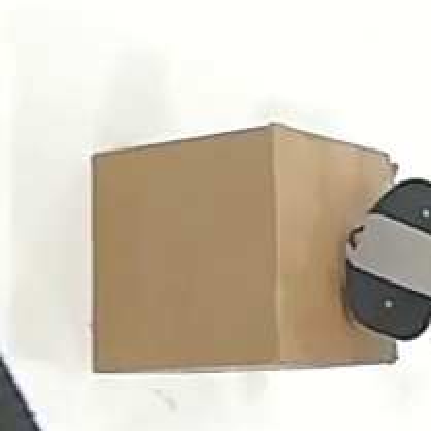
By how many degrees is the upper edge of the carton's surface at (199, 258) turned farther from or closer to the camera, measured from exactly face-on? 4 degrees farther
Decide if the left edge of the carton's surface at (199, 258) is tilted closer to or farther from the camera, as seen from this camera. farther
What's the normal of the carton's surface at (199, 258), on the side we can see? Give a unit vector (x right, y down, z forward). x=-0.60, y=-0.10, z=-0.80
